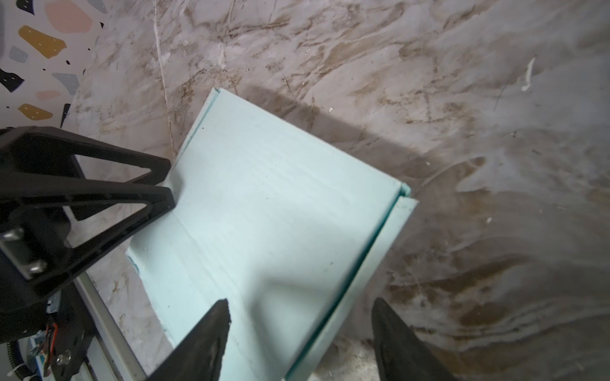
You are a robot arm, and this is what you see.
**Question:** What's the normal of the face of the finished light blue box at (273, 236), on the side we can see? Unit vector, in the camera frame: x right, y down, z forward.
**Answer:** x=-0.40, y=-0.25, z=-0.88

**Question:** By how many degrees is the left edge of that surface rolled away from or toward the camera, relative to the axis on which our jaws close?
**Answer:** 25° away from the camera

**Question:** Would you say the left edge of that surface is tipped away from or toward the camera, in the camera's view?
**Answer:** away from the camera

